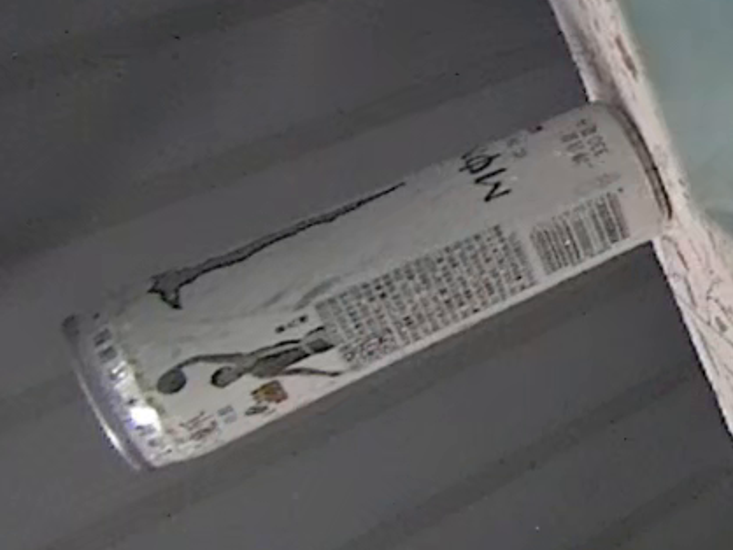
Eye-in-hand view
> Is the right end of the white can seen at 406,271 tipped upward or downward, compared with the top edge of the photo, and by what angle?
up by 25 degrees
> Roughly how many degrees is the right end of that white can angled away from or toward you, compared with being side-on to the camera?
away by 1 degree
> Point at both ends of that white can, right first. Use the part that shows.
649,158 and 96,415
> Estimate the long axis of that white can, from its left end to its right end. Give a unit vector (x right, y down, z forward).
[0.90, -0.44, 0.01]
